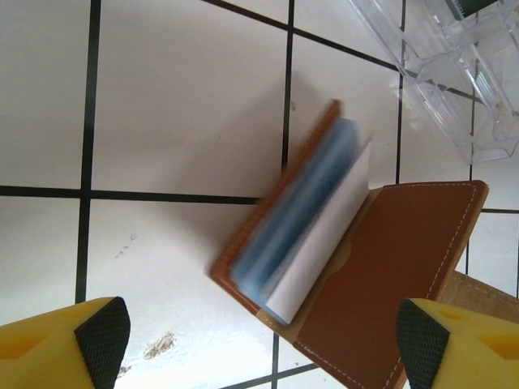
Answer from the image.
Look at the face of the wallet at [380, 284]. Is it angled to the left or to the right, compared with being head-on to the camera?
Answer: Left
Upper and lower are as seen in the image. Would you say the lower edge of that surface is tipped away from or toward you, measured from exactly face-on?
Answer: Toward
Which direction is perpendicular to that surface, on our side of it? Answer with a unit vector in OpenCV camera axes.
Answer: [-0.64, -0.62, -0.45]
